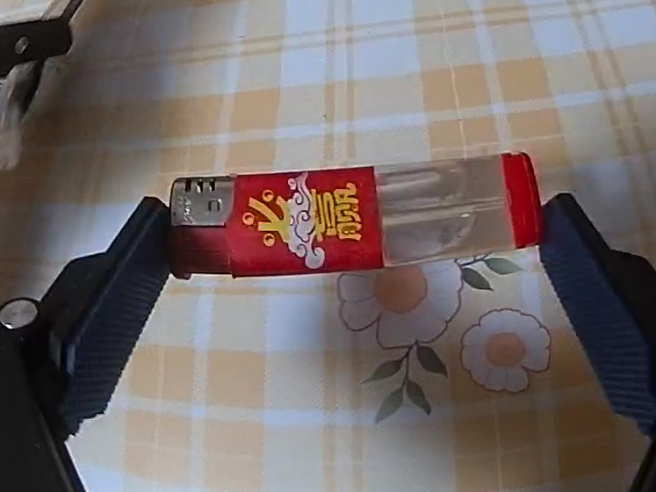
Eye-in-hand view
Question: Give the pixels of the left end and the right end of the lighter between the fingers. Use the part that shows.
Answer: column 168, row 233 and column 538, row 195

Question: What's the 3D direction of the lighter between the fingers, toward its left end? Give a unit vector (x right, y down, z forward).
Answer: [-0.99, 0.10, 0.04]

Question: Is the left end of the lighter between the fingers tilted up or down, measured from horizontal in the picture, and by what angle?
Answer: 6 degrees down

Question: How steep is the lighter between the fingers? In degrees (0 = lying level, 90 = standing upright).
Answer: 8 degrees

